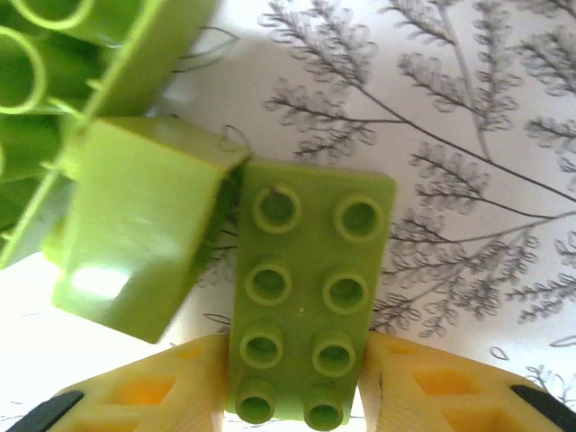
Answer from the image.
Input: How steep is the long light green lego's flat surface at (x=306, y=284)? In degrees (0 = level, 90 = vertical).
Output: 1 deg
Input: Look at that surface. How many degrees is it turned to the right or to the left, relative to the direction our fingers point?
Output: 1 deg left
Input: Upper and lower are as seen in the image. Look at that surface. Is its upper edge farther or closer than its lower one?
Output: closer
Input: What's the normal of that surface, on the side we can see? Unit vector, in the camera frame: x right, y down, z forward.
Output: (-0.02, 0.28, -0.96)
